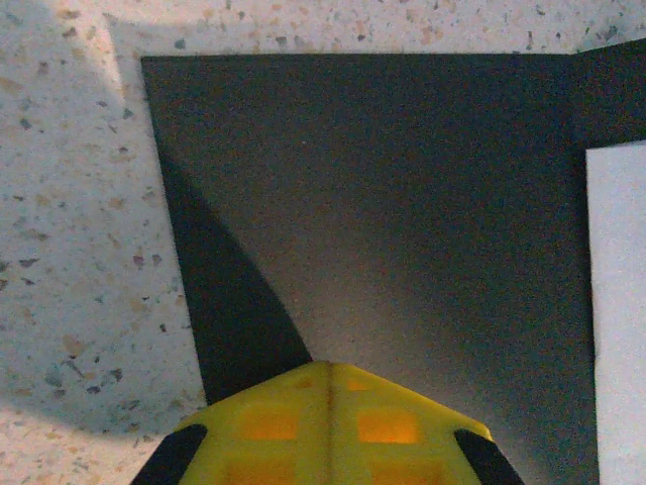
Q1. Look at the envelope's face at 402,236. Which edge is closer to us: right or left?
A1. left

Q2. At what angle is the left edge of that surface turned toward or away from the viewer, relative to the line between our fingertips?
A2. 22° toward

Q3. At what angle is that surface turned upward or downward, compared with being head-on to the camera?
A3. 2° down

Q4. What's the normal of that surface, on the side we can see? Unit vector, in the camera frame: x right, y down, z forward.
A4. (0.36, 0.04, -0.93)

